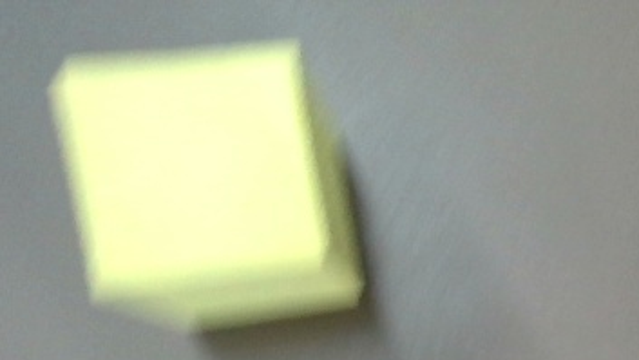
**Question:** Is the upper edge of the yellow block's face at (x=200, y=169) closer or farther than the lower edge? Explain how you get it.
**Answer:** Normal (right, down, forward): [-0.21, -0.32, -0.93]
Result: Farther

